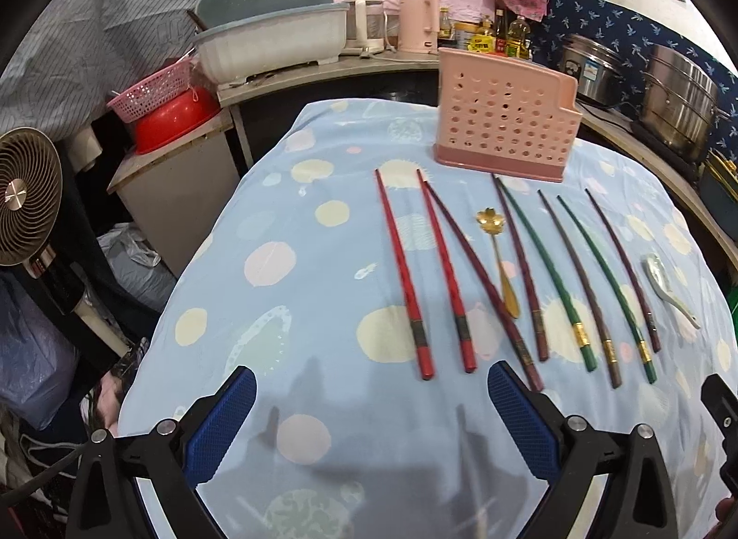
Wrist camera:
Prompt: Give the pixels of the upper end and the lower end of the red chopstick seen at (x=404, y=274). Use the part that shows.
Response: (x=376, y=169) and (x=429, y=379)

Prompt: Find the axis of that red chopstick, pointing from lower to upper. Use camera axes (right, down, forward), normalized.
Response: (-0.11, -0.74, 0.66)

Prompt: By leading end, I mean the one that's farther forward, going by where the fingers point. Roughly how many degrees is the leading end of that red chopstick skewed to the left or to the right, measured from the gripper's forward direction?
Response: 8 degrees left.

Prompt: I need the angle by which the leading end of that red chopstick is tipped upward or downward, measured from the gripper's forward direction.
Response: 36 degrees up.

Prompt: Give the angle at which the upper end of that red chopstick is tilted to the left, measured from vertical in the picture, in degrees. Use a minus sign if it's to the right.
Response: 14

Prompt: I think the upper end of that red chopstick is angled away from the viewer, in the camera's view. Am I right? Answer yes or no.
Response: Yes.

